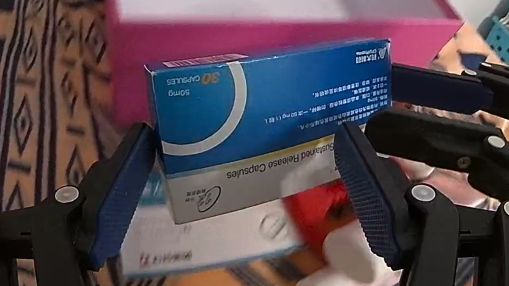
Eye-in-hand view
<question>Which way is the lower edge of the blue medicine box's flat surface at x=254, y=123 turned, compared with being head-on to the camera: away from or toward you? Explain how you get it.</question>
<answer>Normal (right, down, forward): x=0.40, y=0.31, z=-0.86
Result: away</answer>
